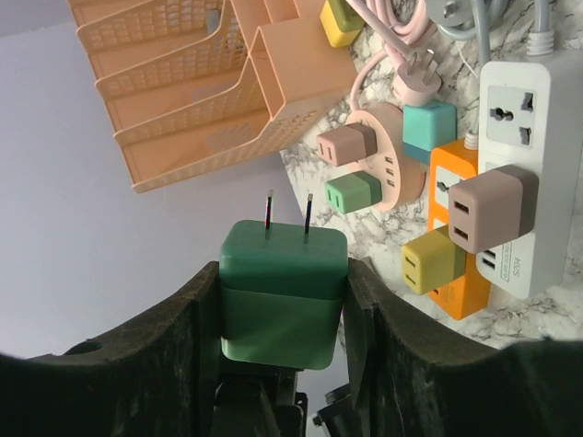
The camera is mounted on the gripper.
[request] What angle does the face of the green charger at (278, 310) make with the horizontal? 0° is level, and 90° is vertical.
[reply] 66°
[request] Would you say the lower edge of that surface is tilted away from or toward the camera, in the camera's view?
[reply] Away
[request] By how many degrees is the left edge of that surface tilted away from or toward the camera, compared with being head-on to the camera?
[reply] Away by 6°
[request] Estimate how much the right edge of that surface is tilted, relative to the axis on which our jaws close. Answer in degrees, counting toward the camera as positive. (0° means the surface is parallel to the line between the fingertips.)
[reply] 2
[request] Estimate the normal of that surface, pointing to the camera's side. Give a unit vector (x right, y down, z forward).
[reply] x=-0.06, y=0.36, z=-0.93
